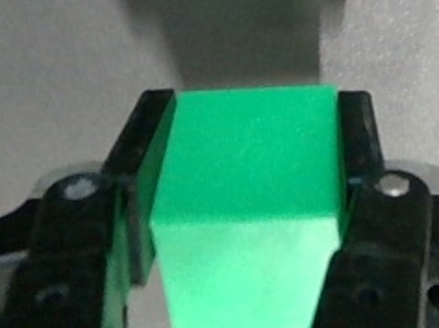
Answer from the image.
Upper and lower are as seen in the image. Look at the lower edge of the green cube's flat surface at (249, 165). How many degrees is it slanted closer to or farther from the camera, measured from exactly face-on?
Closer to the camera by 41 deg.
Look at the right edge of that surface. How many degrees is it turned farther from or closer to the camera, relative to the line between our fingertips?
0 deg.
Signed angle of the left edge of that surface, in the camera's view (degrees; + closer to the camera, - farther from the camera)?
-5
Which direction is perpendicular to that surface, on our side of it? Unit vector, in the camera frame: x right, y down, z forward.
(-0.09, -0.65, -0.75)
